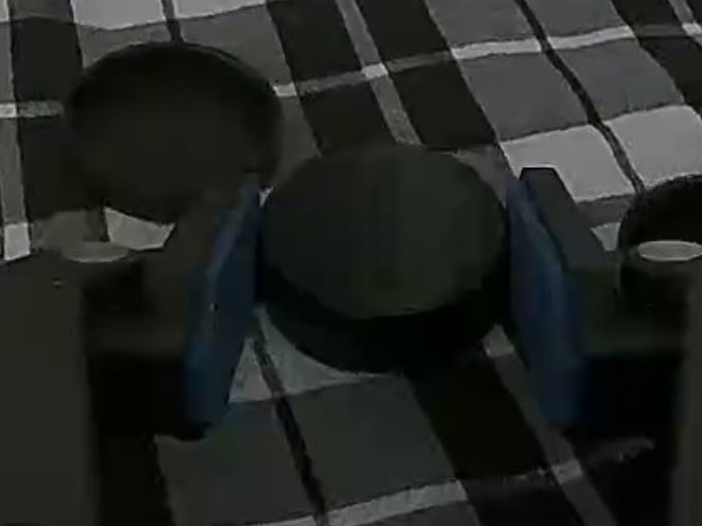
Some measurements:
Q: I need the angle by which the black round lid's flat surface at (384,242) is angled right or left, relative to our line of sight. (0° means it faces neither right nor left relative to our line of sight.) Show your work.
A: Normal (right, down, forward): x=-0.04, y=-0.60, z=-0.80
Result: Left by 2 degrees
